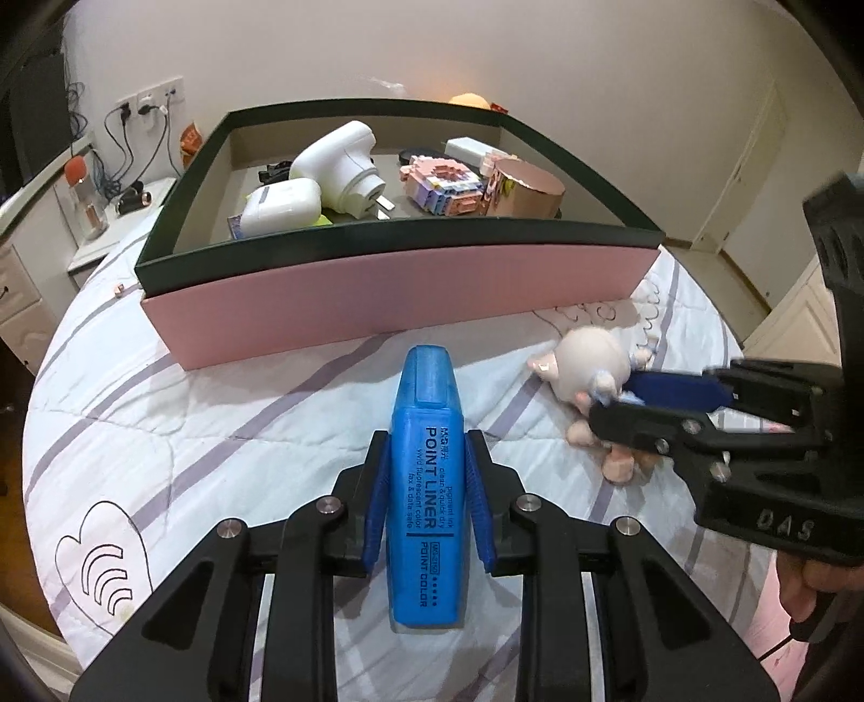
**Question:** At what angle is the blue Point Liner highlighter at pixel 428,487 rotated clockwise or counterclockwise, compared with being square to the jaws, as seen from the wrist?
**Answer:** 1 degree clockwise

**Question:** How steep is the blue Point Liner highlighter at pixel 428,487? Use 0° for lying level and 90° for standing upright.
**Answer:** 8 degrees

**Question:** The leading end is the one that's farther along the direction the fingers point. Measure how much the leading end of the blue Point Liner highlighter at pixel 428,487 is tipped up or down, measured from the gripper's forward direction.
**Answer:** 47 degrees up

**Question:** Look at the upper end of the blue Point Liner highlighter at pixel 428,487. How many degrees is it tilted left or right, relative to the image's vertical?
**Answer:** 1 degree right

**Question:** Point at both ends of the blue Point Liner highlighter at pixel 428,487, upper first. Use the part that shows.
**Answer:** 429,345 and 426,626

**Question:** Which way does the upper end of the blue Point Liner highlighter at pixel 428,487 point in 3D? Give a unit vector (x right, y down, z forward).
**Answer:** [0.00, -0.88, 0.48]

